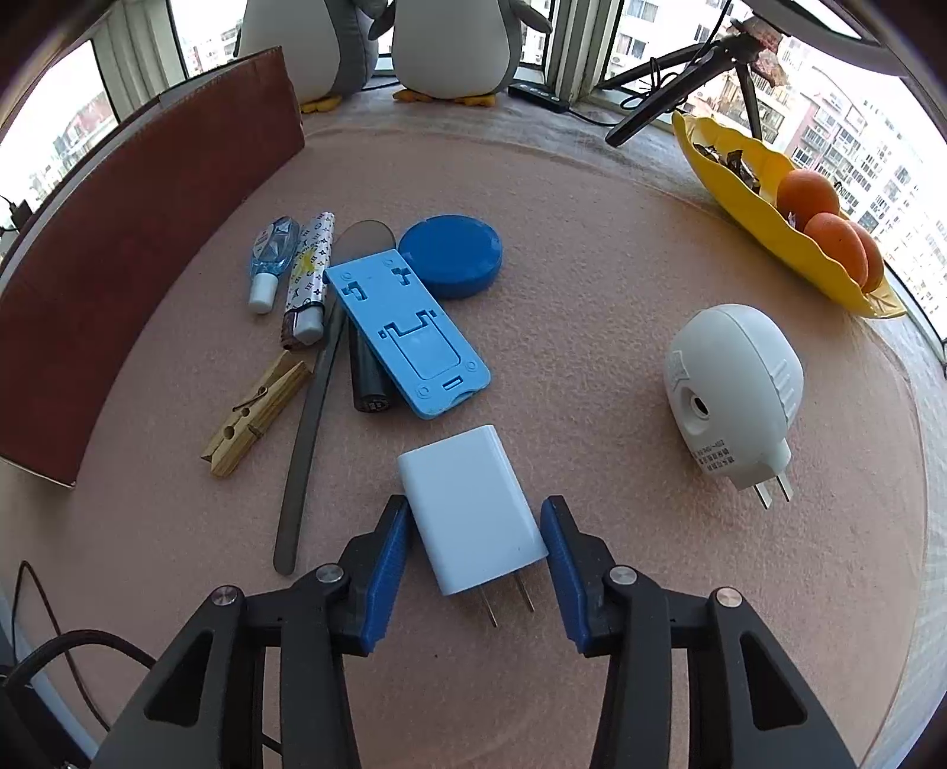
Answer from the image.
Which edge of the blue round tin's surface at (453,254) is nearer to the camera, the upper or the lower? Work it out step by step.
Normal (right, down, forward): [0.05, -0.40, -0.92]
Result: the lower edge
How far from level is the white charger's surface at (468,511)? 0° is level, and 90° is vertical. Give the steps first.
Normal (right, down, forward): [0.00, -0.48, -0.88]
Up: [0.05, -0.44, -0.90]
Result: 4 deg
